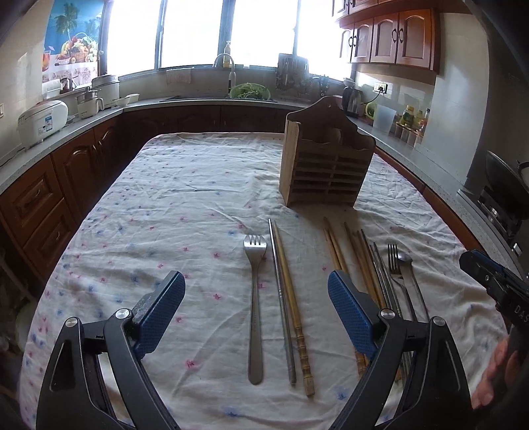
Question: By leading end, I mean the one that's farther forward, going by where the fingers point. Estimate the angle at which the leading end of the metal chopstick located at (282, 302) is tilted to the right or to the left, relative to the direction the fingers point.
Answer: to the left by 2 degrees

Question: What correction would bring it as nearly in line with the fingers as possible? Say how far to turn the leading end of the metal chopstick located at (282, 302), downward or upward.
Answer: turn it downward by 23 degrees

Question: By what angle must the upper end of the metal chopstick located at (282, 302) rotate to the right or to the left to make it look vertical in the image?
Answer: turn it to the right by 8 degrees

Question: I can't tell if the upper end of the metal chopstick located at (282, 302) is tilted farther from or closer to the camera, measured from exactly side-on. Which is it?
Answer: farther from the camera

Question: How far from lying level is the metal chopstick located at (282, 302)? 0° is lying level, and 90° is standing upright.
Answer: 0 degrees

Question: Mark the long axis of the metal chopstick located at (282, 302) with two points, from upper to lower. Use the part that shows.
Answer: (269, 218) and (293, 384)

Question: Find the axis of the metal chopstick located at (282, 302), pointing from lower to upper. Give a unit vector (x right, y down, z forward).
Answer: (-0.08, -0.62, 0.78)

